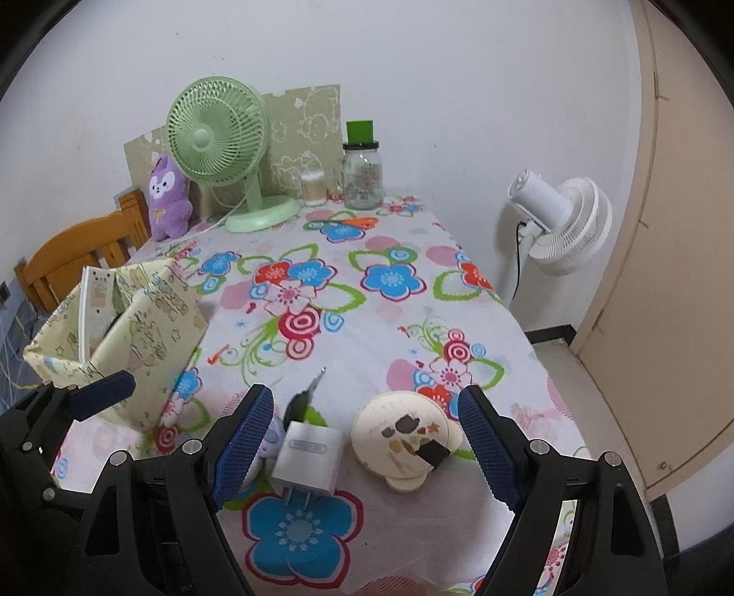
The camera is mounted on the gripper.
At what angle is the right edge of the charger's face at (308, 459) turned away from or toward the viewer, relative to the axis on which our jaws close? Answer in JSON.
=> {"direction": "toward", "degrees": 2}
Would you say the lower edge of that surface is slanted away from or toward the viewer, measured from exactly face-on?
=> toward
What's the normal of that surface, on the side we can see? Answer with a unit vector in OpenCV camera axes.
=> (-0.03, -0.77, -0.64)
